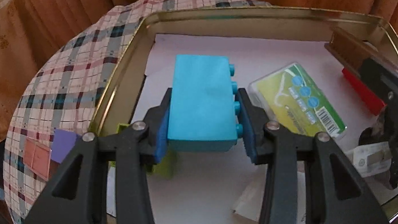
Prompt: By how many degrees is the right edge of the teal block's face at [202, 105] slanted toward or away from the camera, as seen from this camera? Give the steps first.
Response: Normal (right, down, forward): [0.04, -0.39, -0.92]
Result: 3 deg away

